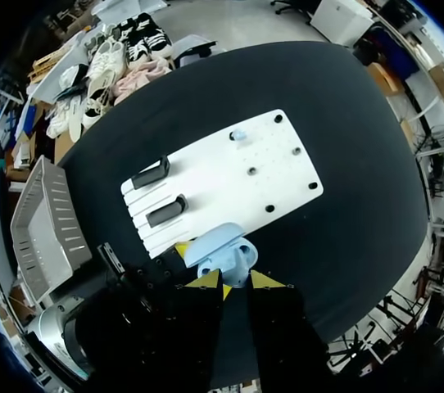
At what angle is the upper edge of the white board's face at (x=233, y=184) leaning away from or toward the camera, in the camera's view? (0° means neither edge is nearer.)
Away from the camera by 6 degrees
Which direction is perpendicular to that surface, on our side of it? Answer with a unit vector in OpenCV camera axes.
(-0.02, -0.04, -1.00)
